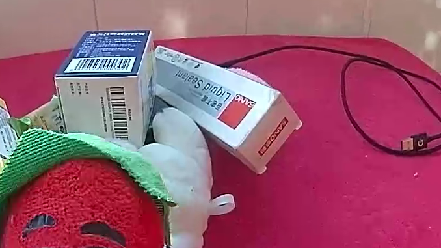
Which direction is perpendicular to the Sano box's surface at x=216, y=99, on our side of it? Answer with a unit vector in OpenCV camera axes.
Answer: x=-0.55, y=-0.57, z=-0.61
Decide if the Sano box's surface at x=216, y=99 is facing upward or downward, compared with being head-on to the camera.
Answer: up
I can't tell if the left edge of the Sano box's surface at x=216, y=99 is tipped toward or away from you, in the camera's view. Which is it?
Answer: away
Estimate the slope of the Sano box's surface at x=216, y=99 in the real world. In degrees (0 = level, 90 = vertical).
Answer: 40°
